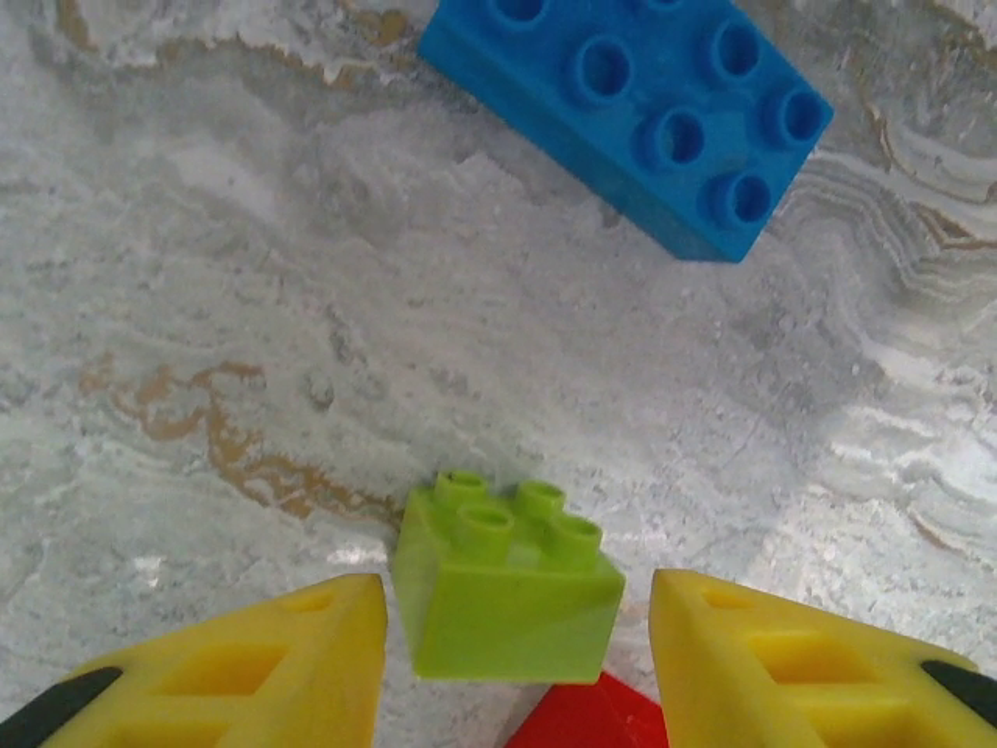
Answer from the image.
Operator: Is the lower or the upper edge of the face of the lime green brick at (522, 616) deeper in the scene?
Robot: Lower.
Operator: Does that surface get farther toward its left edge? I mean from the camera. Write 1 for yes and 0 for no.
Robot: 0
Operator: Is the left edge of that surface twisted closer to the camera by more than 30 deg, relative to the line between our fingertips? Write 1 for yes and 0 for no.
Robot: 0
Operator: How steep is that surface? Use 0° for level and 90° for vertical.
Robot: 3 deg.
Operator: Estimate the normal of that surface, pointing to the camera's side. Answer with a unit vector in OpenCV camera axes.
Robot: x=0.22, y=0.20, z=-0.95
